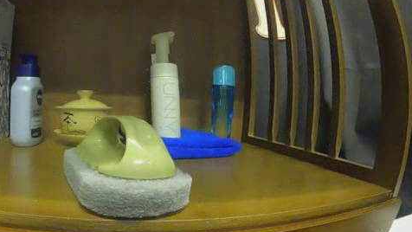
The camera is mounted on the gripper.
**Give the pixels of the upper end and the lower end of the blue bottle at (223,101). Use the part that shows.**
(224,65) and (220,137)

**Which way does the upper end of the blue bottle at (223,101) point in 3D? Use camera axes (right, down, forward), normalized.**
[0.06, -0.97, -0.24]

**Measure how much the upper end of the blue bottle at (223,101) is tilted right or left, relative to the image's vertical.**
right by 3 deg

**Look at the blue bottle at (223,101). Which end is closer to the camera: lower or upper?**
the upper end

